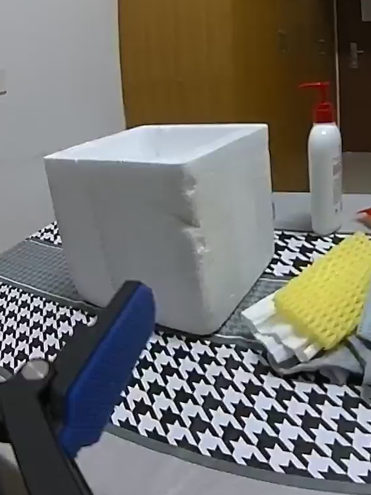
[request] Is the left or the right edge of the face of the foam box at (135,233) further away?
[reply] the left edge
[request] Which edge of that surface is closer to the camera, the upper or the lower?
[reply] the upper edge
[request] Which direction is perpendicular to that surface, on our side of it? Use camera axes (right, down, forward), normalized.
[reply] (-0.51, 0.43, -0.75)
